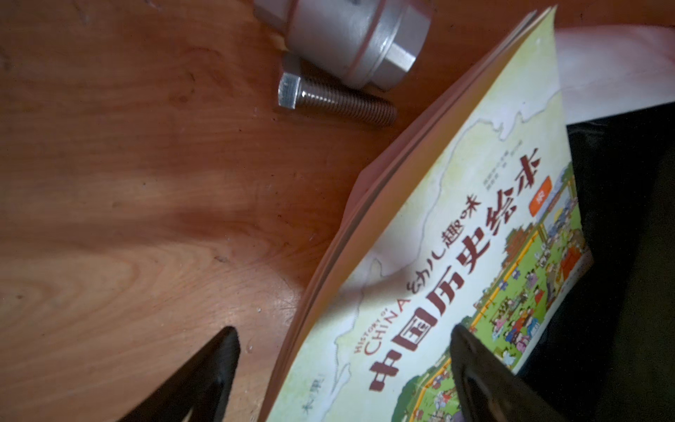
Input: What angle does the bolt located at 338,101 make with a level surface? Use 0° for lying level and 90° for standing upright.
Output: 9 degrees
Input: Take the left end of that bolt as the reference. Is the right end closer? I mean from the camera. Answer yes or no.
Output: no
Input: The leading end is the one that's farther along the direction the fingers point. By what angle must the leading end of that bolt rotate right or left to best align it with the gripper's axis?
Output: turn it left by 65 degrees
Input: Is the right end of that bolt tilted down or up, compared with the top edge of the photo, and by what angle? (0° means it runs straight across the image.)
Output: down by 14 degrees
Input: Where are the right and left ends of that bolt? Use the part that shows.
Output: 396,116 and 277,85
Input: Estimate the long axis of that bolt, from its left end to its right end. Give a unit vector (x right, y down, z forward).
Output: x=0.88, y=0.00, z=0.47
